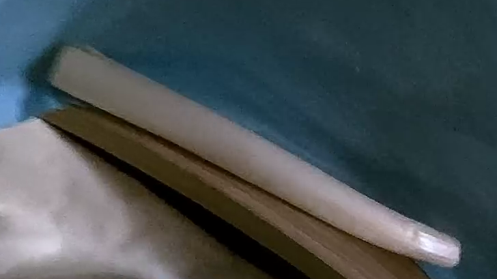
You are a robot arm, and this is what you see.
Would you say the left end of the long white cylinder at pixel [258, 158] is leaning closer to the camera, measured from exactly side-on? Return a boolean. True
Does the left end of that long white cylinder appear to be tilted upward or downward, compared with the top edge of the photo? Upward
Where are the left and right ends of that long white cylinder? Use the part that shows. [50, 70] and [449, 278]
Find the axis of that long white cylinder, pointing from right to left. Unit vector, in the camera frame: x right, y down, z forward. x=-0.85, y=-0.43, z=-0.32
